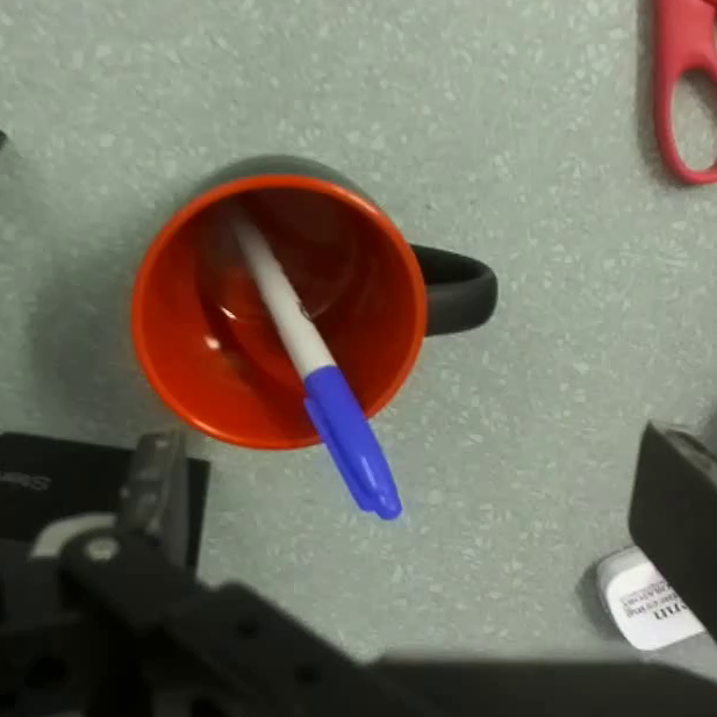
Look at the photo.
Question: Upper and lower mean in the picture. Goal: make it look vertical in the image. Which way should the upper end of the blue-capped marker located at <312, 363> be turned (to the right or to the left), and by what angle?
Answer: turn it 26 degrees right

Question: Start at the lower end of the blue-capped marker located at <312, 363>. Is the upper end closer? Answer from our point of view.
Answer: no

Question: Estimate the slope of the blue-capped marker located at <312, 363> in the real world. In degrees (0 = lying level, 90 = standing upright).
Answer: 55 degrees

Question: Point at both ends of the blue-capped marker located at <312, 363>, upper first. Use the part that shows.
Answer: <237, 209> and <388, 520>

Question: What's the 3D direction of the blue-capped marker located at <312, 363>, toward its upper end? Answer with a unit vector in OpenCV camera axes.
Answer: [-0.39, -0.75, 0.53]

